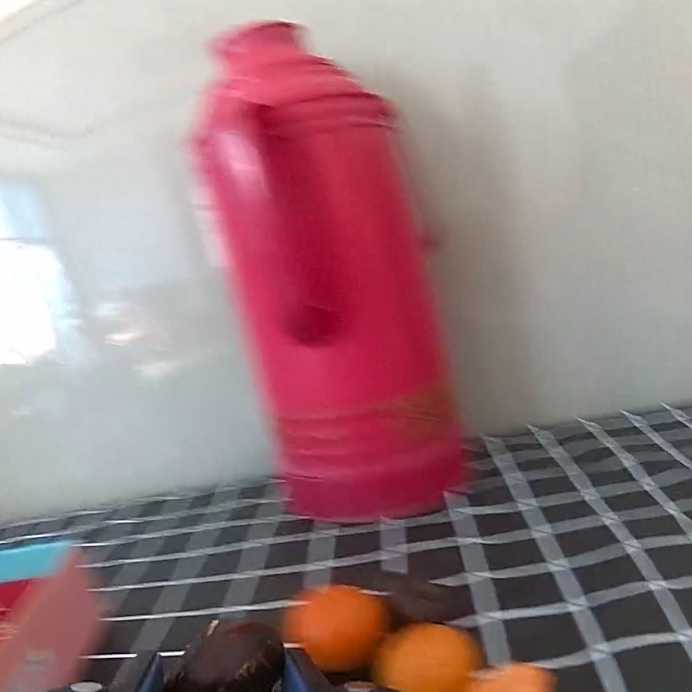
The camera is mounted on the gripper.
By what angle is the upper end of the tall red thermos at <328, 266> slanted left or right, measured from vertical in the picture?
15° left

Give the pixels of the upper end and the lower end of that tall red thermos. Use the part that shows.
<252, 22> and <381, 521>

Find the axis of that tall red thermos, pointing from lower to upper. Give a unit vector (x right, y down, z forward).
x=-0.20, y=-0.96, z=-0.18

